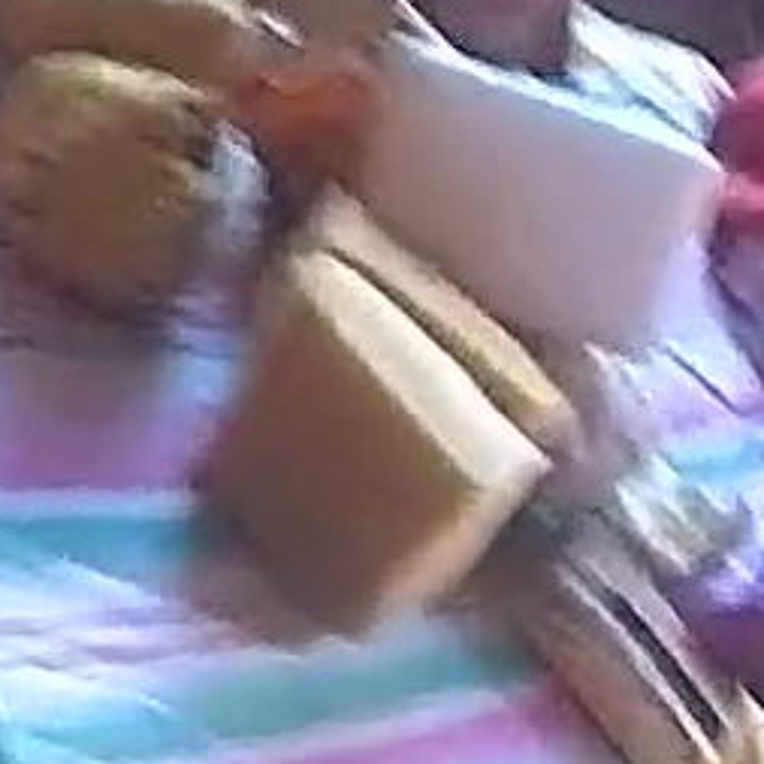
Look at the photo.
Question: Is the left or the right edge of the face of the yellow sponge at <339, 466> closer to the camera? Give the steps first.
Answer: Normal (right, down, forward): x=-0.40, y=0.32, z=-0.86
Result: right

